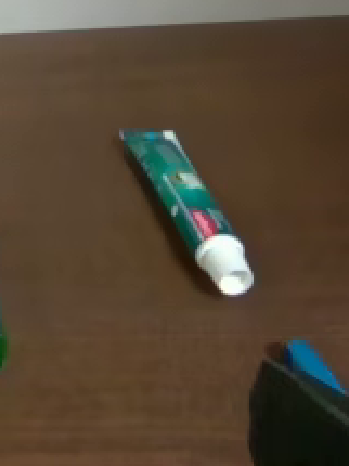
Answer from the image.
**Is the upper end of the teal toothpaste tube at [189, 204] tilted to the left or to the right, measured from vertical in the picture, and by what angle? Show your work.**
Ends: upper [138, 121]; lower [243, 292]
Result: to the left by 32 deg

